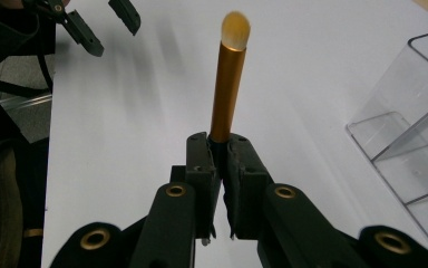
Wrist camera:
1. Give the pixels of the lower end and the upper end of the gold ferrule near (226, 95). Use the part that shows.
(219, 142) and (233, 45)
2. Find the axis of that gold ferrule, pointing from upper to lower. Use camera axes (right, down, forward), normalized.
(-0.09, 0.75, 0.65)
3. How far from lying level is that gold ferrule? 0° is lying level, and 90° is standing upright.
70°.
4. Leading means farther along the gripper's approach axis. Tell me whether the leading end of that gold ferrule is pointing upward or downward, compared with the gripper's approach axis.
Down.
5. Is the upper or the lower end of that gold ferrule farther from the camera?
Lower.
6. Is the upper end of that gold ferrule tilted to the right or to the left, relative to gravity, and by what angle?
9° right.
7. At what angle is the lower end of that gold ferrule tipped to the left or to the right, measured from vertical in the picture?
8° left.
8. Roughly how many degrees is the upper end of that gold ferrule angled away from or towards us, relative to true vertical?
18° away.
